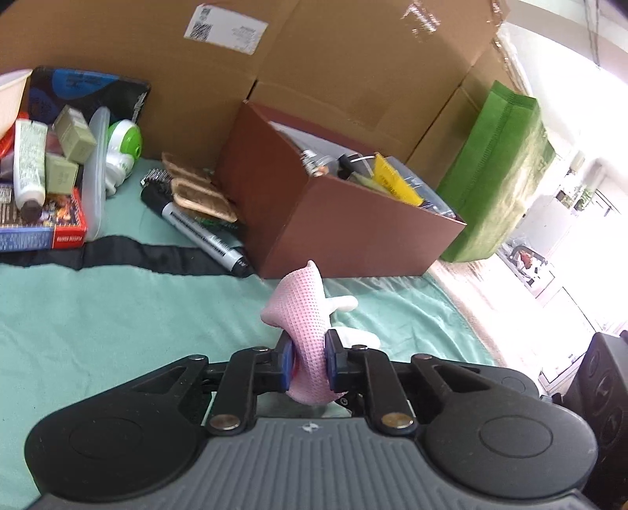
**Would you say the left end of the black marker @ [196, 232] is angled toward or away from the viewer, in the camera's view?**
Away.

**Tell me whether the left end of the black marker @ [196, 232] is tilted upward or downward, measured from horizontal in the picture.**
Up.

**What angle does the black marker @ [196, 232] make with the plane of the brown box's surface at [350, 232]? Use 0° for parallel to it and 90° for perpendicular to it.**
53°.

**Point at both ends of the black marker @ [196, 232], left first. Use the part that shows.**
[142, 189] and [251, 274]

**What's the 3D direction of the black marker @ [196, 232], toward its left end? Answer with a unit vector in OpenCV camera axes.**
(-0.82, -0.57, 0.07)

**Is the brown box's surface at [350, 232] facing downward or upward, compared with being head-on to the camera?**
Down.

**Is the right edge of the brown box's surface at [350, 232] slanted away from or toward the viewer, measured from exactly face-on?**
Away.

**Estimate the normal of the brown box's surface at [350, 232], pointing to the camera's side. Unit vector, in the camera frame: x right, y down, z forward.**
(0.43, 0.71, -0.56)

